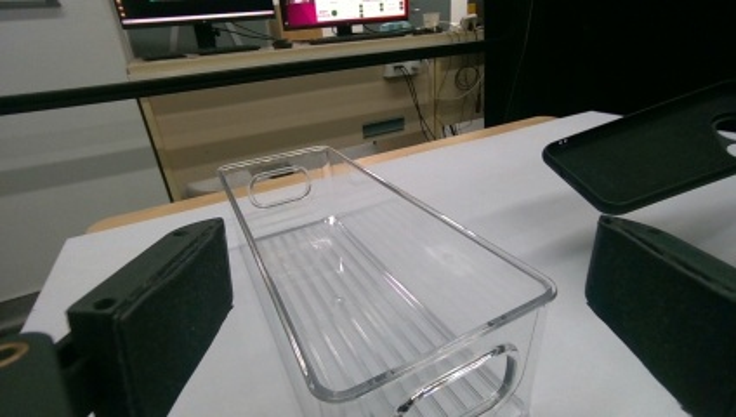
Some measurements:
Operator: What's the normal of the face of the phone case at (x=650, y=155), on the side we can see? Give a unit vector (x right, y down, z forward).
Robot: x=-0.18, y=-0.64, z=-0.75
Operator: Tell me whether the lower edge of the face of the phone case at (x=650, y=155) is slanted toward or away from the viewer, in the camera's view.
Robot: Toward the viewer
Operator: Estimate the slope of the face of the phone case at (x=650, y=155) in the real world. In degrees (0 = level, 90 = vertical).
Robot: 24 deg
